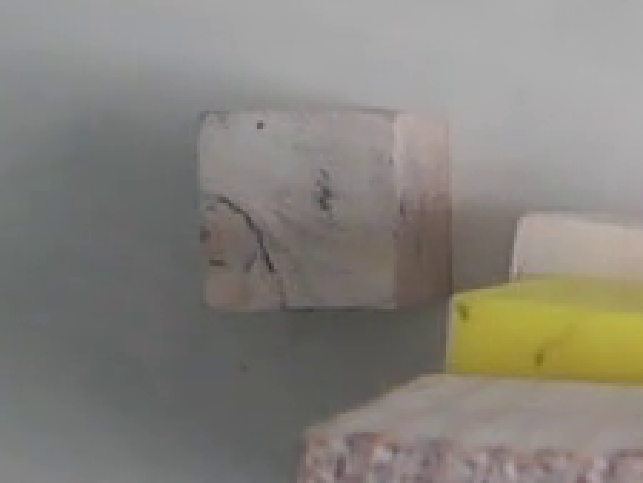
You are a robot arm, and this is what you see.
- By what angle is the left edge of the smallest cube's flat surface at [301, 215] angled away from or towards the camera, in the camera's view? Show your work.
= Normal (right, down, forward): (-0.36, -0.01, -0.93)
Result: away from the camera by 22 deg
